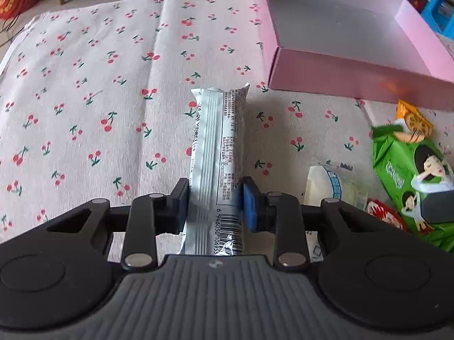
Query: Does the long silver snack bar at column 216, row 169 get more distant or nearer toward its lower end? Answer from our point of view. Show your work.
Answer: Ends: lower column 212, row 256; upper column 221, row 83
Axis, upper to lower (right, down, forward): x=-0.03, y=0.92, z=-0.39
Result: Nearer
